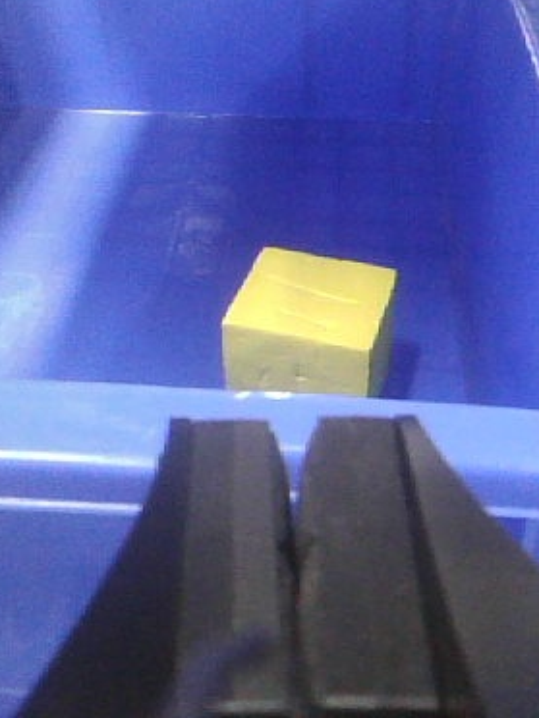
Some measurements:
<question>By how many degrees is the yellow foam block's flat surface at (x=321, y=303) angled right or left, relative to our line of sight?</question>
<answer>3° right</answer>
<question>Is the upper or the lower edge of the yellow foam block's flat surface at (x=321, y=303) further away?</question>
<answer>Upper</answer>
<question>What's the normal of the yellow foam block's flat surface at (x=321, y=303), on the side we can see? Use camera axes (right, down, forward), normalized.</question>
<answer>x=0.00, y=-0.75, z=-0.66</answer>
